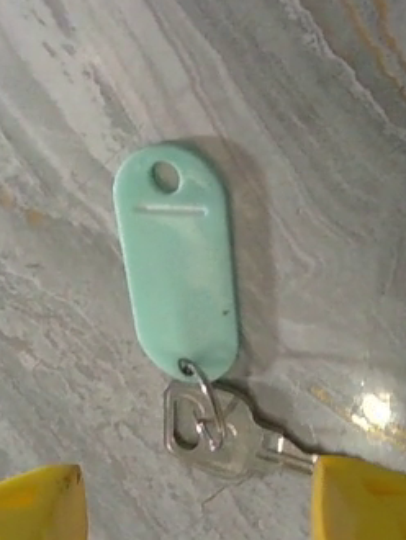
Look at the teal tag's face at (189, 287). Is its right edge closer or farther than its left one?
Closer

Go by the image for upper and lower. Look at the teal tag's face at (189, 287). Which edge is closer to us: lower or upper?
Upper

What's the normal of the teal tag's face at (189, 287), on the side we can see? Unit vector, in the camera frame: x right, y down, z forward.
(-0.39, 0.42, -0.82)

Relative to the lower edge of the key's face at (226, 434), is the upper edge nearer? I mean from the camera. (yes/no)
Yes

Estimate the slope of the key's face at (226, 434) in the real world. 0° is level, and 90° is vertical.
4°

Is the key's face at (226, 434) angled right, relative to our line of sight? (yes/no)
No

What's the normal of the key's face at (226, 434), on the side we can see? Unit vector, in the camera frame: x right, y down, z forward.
(-0.44, 0.43, -0.79)

